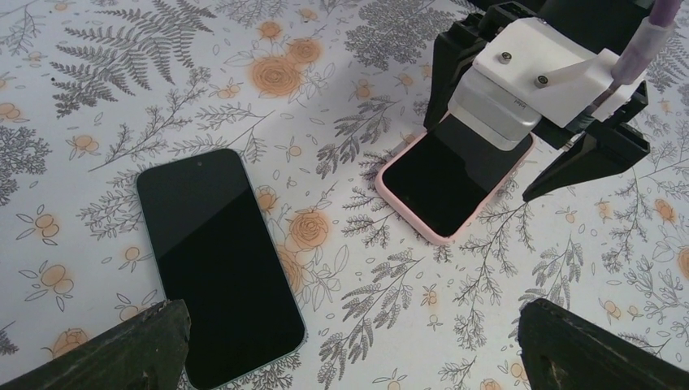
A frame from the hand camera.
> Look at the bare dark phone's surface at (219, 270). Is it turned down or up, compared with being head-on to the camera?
up
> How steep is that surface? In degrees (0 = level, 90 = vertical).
2 deg
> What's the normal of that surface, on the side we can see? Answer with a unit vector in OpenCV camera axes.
x=0.18, y=-0.40, z=-0.90
